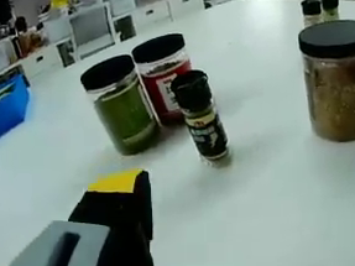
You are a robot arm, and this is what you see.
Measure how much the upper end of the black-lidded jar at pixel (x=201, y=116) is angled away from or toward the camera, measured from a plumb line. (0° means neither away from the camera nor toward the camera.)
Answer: Away from the camera by 2°
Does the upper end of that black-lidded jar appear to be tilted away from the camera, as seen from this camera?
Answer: No
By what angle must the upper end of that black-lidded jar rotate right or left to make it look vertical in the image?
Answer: Turn it right by 21°
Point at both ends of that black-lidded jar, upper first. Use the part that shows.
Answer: (x=185, y=72) and (x=219, y=160)
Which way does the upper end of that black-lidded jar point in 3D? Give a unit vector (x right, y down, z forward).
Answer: (-0.35, -0.79, -0.51)
